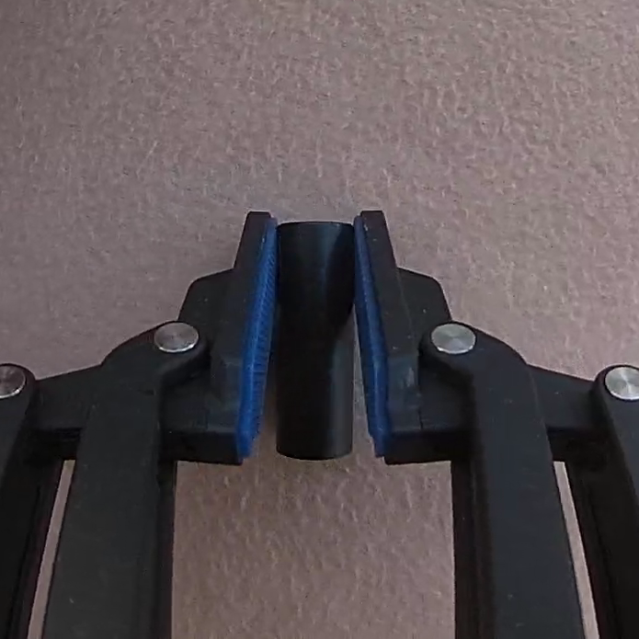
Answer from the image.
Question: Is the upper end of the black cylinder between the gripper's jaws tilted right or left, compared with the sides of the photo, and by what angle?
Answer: 1° left

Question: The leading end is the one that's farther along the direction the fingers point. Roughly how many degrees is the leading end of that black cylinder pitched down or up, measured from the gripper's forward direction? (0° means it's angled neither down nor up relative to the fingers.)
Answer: 56° up

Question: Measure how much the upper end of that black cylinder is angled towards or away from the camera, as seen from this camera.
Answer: 8° towards

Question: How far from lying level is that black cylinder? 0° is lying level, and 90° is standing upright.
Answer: 1°

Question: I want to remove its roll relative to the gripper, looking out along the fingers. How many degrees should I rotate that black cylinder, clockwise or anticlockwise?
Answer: turn it 1° clockwise

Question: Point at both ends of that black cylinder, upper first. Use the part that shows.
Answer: <312, 222> and <315, 460>

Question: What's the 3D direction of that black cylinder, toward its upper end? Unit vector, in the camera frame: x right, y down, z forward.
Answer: x=-0.02, y=-1.00, z=-0.09

